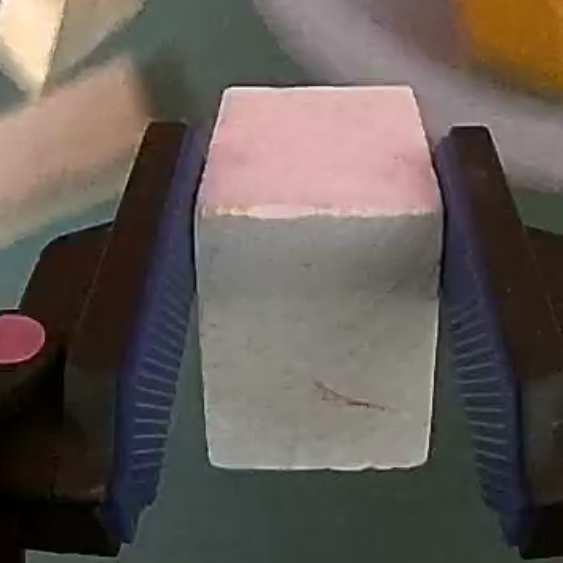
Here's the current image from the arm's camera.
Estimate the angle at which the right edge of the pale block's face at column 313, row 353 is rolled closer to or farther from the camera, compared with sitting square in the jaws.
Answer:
closer to the camera by 1 degree
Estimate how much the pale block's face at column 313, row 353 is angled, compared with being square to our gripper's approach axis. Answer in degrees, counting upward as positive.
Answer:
-2
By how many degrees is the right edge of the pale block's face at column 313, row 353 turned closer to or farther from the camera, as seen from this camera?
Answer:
closer to the camera by 1 degree
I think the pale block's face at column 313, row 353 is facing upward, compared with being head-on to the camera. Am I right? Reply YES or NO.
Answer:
NO
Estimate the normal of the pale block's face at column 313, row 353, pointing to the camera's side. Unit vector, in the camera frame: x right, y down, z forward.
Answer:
x=-0.04, y=0.63, z=-0.78
